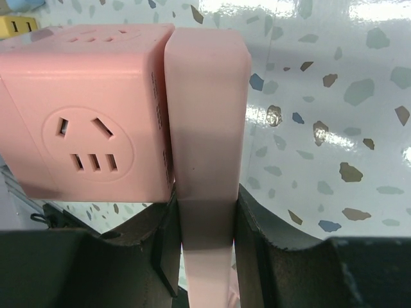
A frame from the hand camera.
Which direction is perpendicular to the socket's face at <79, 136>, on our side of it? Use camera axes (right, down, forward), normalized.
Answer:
(0.01, 0.58, -0.81)
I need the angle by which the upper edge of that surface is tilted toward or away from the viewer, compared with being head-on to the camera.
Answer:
35° toward
